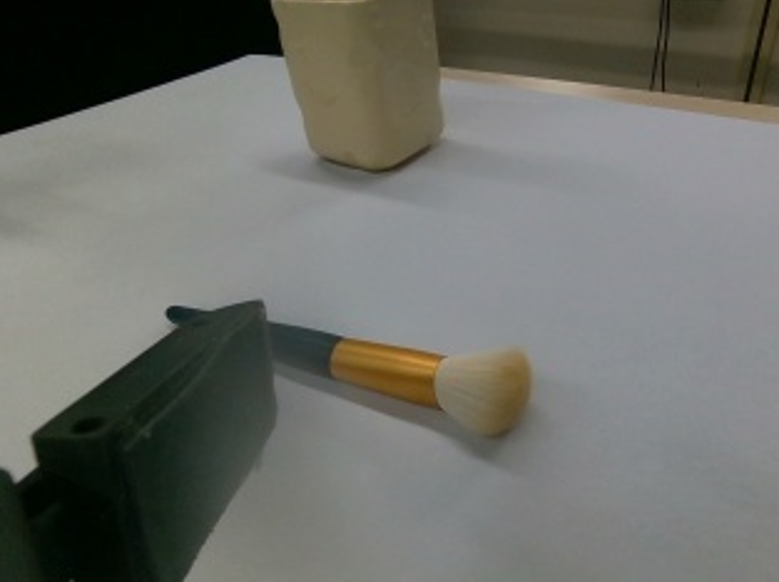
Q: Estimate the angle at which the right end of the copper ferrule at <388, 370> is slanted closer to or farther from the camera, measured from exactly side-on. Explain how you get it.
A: Ends: right <443, 384>; left <332, 356>
Axis, left to right (right, down, forward): x=0.84, y=0.16, z=-0.51
Result: closer to the camera by 29°
